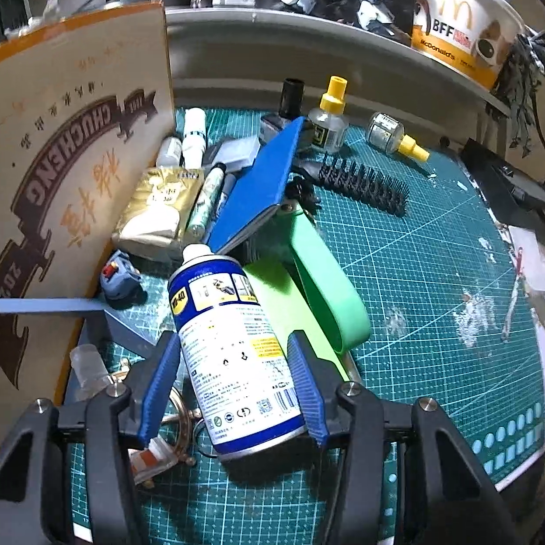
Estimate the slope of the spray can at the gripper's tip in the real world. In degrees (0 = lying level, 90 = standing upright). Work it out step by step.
Ends: upper <197, 242>; lower <262, 450>
Axis, lower to upper (right, down, forward): (-0.36, -0.80, 0.48)
Up: (0.15, -0.52, -0.84)
Result: 2 degrees

